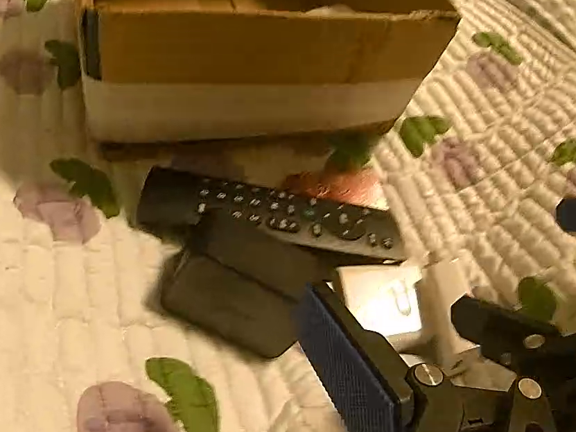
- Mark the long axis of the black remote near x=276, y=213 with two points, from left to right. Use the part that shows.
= x=143, y=182 and x=408, y=243
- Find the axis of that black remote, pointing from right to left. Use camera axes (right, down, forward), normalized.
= x=-0.96, y=-0.22, z=-0.20
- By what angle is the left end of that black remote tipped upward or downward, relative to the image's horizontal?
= 13° up
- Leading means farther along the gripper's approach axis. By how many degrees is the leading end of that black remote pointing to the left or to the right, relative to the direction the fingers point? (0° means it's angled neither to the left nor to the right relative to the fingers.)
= 74° left
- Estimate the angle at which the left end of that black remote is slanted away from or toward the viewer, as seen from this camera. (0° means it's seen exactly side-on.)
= 11° toward
